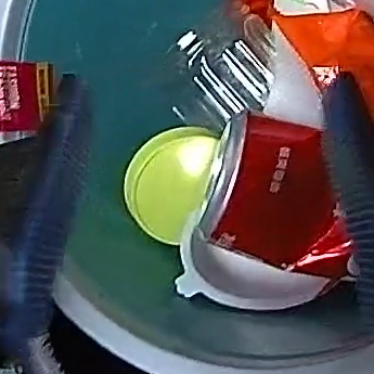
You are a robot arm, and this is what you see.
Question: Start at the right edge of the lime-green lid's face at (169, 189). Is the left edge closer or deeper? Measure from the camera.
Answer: Deeper.

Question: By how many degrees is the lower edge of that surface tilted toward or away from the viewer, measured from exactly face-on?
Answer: Away by 7 deg.

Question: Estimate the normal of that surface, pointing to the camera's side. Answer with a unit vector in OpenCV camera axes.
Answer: x=-0.37, y=0.12, z=-0.92

